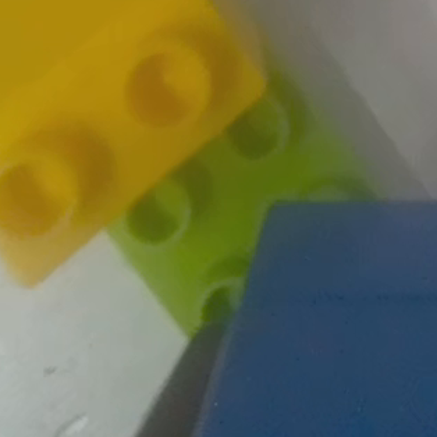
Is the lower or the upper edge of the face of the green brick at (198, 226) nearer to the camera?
Upper

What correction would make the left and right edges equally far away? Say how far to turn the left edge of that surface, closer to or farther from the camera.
0 degrees

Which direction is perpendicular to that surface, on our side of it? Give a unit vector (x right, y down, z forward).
[0.02, 0.35, -0.93]

